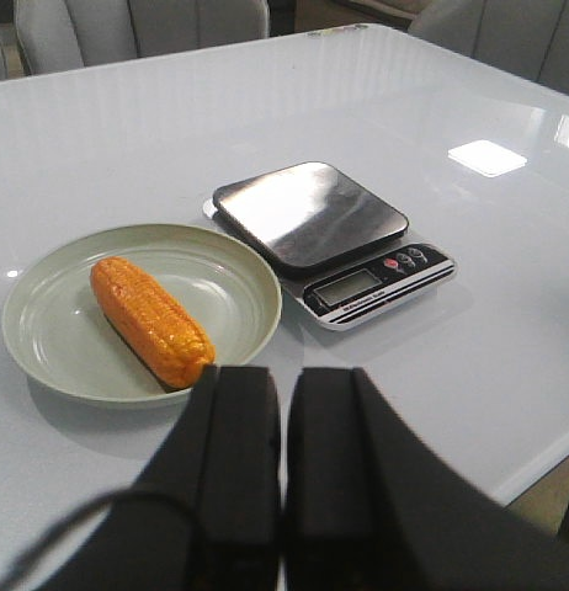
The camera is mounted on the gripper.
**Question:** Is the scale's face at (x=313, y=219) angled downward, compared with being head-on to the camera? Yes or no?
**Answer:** No.

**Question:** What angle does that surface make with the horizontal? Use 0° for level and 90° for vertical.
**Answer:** 1 deg.

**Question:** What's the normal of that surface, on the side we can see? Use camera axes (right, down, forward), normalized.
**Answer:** (0.07, -0.76, -0.64)

